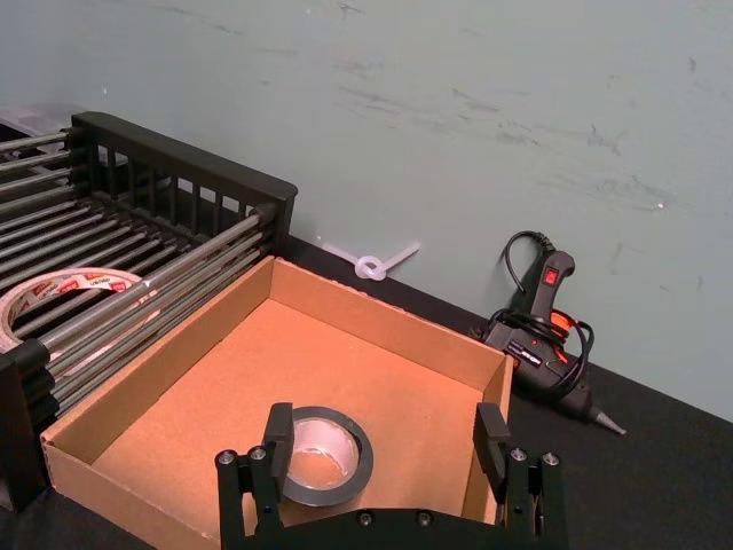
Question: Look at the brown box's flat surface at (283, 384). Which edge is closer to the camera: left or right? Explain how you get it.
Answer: Normal (right, down, forward): [0.22, -0.82, -0.52]
Result: Left.

